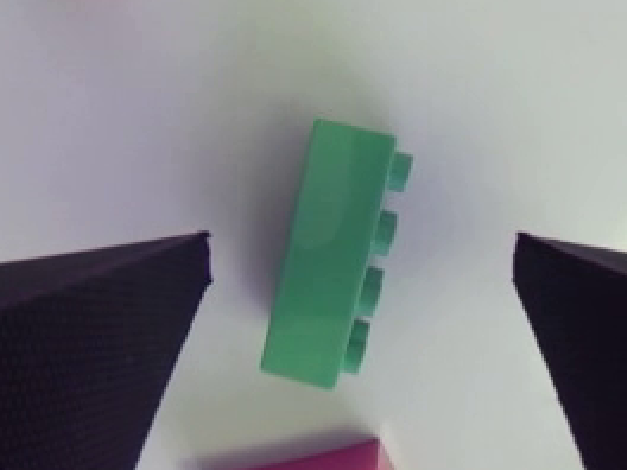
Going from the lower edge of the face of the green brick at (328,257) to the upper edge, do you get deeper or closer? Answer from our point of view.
Closer
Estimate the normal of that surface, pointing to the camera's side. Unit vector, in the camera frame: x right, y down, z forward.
(-0.16, 0.15, -0.98)
